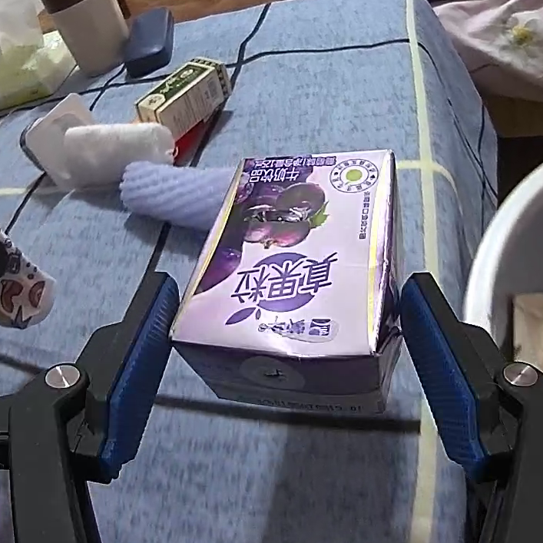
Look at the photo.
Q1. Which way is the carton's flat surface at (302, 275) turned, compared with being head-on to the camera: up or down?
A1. up

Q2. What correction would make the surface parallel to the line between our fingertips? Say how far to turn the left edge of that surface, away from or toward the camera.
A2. turn it toward the camera by 13°

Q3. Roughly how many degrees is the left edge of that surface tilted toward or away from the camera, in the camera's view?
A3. away by 13°

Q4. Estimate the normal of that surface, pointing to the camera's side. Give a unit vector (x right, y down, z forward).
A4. (-0.24, -0.58, -0.78)

